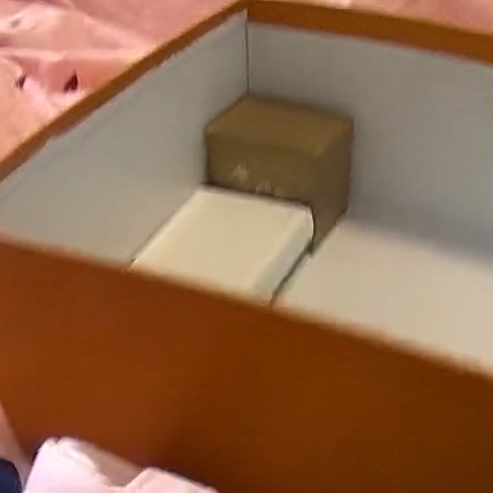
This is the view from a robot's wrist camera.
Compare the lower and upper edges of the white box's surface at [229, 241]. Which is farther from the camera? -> The upper edge
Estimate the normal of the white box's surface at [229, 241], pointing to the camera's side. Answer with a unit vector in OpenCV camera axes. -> [-0.06, -0.79, -0.61]
